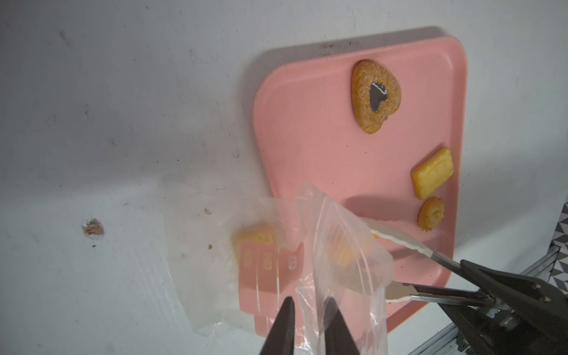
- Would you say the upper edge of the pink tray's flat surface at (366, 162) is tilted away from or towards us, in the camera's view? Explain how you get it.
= Normal (right, down, forward): [0.31, 0.21, -0.93]
Result: Towards
